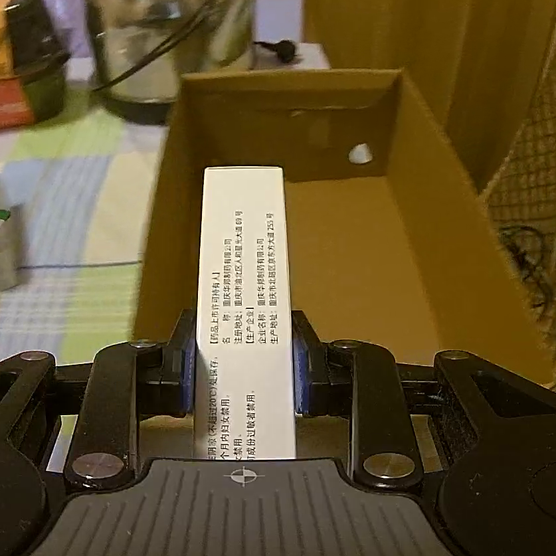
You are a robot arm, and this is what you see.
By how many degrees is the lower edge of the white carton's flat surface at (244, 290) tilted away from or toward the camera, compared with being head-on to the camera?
toward the camera by 25 degrees
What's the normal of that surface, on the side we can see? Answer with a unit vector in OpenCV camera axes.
[0.04, -0.44, -0.90]
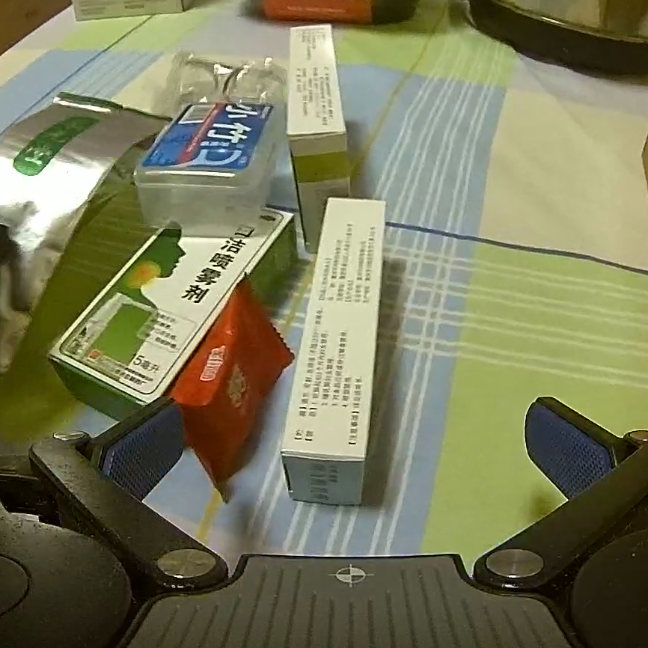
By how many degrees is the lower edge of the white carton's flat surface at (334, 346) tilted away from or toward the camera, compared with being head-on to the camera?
toward the camera by 37 degrees
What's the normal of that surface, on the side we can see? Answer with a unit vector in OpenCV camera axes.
[-0.05, -0.63, -0.77]
